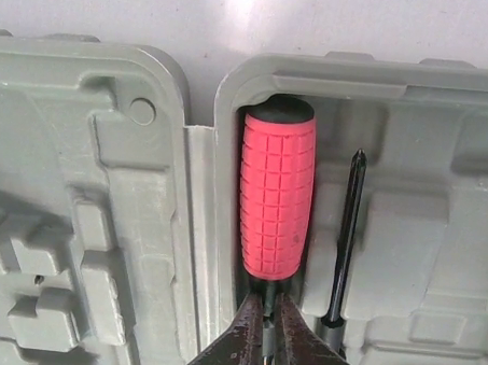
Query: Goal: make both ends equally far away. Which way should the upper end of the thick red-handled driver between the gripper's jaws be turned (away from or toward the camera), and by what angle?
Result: Turn it 24° away from the camera
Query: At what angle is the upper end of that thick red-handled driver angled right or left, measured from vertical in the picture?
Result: 3° right
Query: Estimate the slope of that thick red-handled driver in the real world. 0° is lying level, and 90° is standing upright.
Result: 1°
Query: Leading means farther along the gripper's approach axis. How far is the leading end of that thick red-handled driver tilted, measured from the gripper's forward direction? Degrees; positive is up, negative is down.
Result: 70
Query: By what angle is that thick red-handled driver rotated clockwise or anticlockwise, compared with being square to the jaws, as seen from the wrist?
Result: 2° clockwise
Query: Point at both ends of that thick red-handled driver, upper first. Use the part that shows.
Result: (282, 95) and (273, 280)
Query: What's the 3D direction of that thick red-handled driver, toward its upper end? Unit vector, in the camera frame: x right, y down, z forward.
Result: (0.01, -0.93, -0.37)
